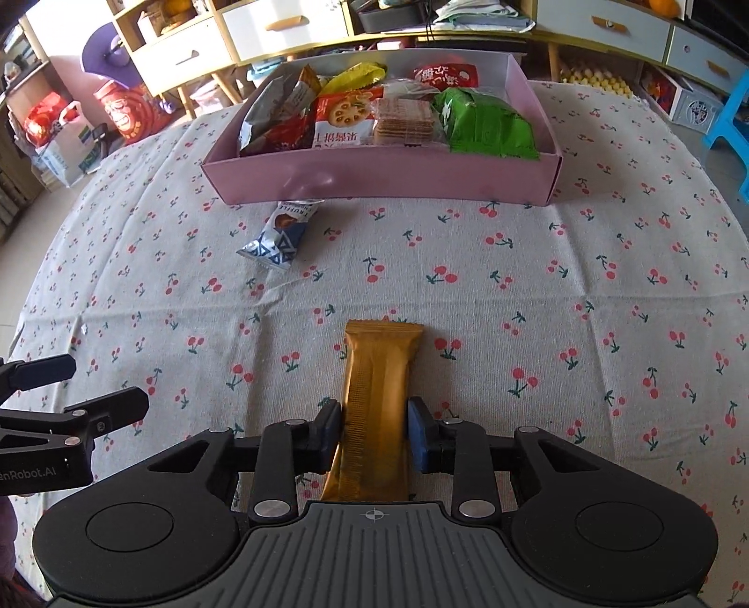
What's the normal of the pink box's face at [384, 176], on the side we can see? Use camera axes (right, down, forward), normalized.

(-0.12, 0.87, -0.47)

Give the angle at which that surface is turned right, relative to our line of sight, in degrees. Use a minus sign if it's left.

-8

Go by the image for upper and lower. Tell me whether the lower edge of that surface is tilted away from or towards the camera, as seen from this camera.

away

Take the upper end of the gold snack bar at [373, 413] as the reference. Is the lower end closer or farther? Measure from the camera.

closer

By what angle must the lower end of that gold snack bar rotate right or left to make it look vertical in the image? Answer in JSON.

{"turn": "right", "degrees": 4}

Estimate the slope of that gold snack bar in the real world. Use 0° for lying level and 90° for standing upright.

2 deg

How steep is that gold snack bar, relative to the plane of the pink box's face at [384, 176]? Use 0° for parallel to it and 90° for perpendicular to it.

85 deg

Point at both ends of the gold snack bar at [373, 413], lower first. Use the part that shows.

[366, 505] and [380, 319]

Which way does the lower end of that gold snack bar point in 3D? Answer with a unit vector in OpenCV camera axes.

(-0.07, 0.85, -0.52)

